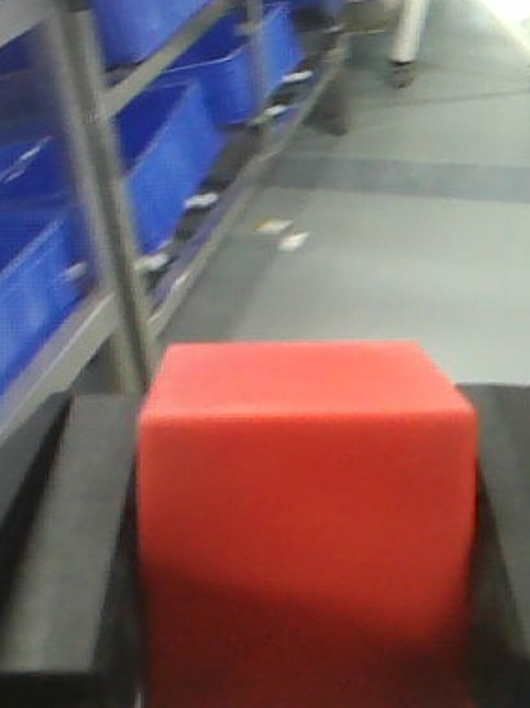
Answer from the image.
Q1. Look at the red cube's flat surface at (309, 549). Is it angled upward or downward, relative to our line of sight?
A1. Downward

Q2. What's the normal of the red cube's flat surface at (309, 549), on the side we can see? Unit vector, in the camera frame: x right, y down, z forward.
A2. (-0.03, 0.37, -0.93)

